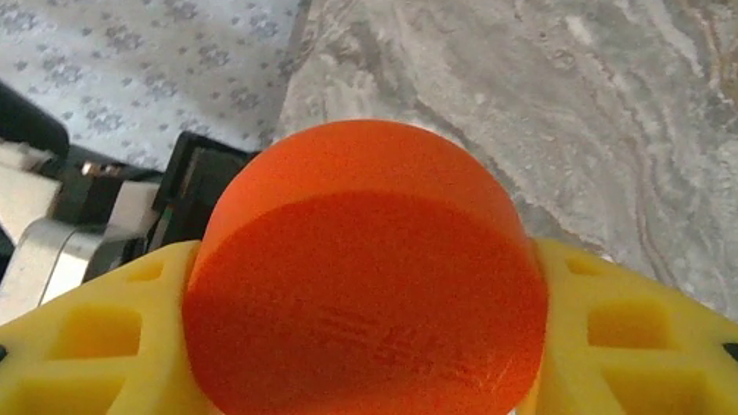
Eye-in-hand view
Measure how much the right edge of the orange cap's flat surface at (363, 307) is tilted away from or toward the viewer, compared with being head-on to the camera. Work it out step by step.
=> Normal (right, down, forward): (0.03, 0.54, -0.84)
Result: away from the viewer by 1°
